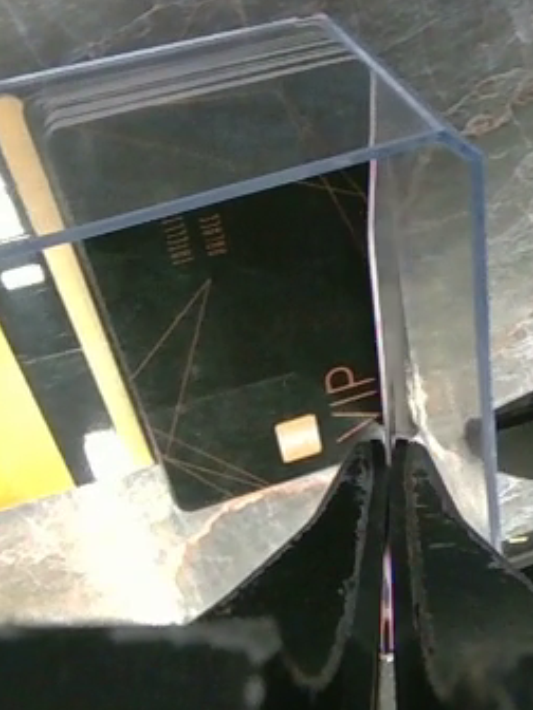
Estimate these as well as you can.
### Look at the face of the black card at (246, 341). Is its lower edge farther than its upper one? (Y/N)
Y

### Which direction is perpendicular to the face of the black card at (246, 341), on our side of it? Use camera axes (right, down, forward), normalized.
x=0.11, y=0.55, z=-0.83

